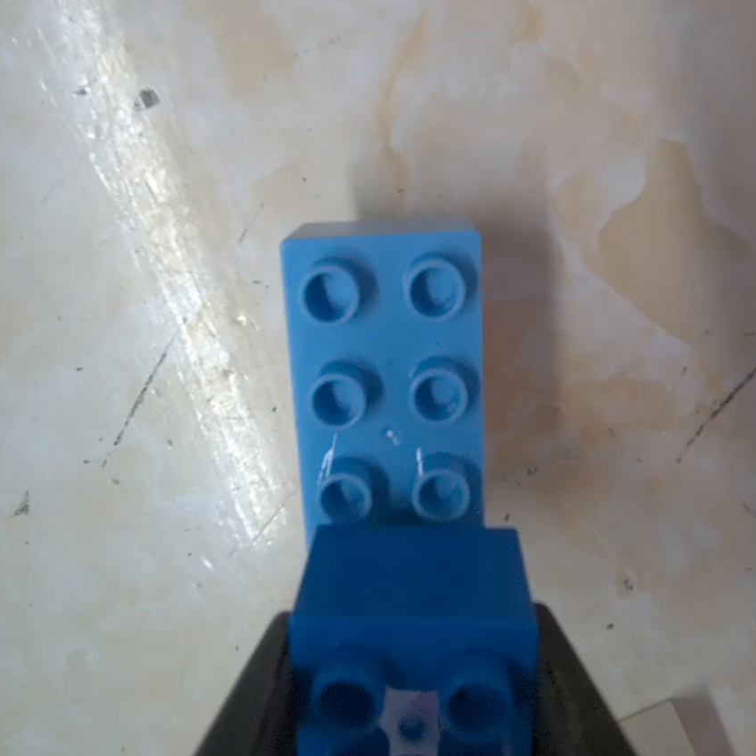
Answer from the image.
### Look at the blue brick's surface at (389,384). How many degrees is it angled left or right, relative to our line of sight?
1° left

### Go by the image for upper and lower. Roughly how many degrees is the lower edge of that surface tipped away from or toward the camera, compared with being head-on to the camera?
17° away

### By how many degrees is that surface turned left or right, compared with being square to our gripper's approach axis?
2° right

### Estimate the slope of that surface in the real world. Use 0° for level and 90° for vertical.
4°

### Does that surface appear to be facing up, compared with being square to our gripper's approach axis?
Yes

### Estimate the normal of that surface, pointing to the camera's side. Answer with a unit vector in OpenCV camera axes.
[-0.04, 0.28, -0.96]

